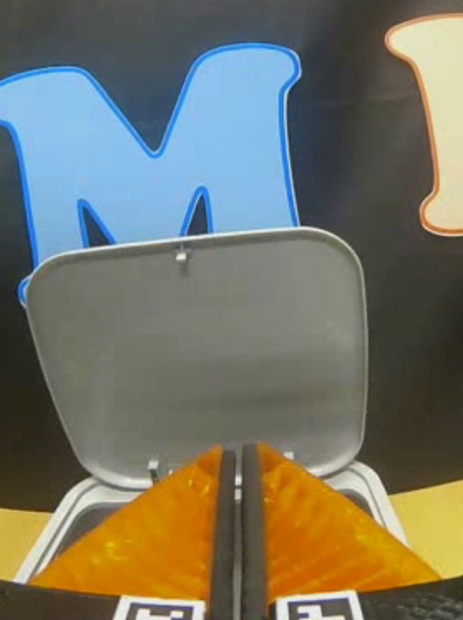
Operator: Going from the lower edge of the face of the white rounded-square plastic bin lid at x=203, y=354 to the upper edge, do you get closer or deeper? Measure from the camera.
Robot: closer
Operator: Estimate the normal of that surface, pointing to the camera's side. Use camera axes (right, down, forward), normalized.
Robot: x=0.02, y=0.40, z=-0.91
